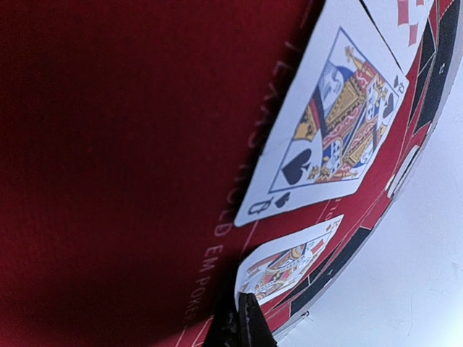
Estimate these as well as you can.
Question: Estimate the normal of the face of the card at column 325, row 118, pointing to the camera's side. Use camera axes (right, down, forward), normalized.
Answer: [0.57, 0.52, -0.64]

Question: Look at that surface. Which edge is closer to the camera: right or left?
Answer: Left

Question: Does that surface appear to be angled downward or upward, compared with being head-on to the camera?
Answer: Down

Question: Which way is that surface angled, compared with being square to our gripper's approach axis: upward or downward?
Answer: Down

